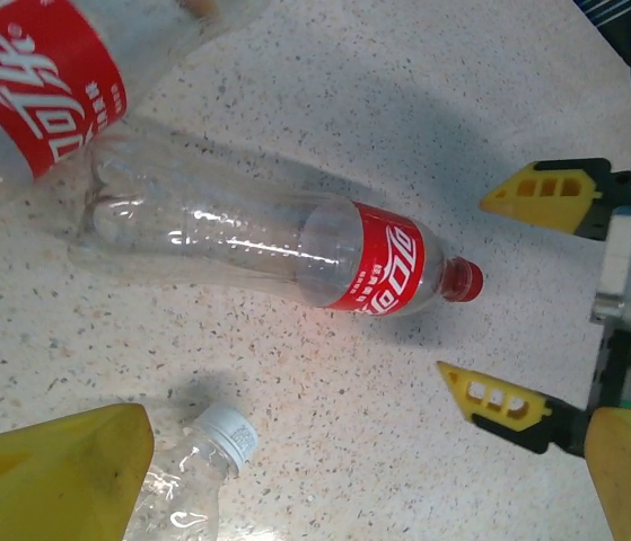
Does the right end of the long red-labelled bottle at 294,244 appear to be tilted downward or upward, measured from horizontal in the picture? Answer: down
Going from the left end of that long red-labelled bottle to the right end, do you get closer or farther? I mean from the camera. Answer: farther
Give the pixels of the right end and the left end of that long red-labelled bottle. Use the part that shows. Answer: 482,283 and 79,201
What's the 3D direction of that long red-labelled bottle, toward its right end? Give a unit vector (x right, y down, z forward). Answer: (0.87, 0.15, 0.47)
